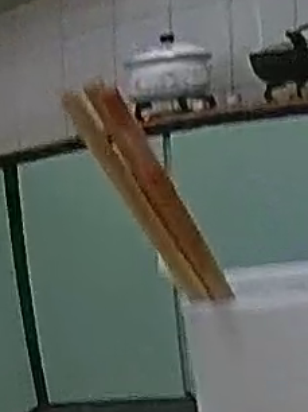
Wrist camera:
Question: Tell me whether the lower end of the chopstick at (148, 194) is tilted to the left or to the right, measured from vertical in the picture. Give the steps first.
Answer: Ends: lower (216, 307); upper (82, 83)
Result: To the right

